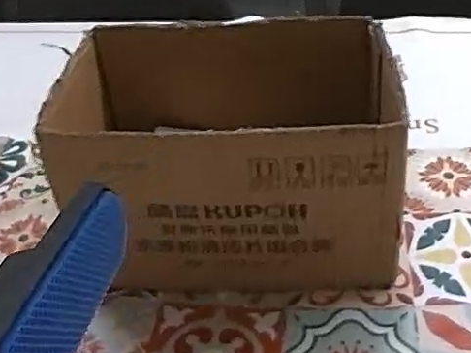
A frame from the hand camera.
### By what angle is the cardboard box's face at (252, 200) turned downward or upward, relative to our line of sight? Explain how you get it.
Normal (right, down, forward): x=-0.08, y=0.66, z=-0.75
Result: 43° downward.

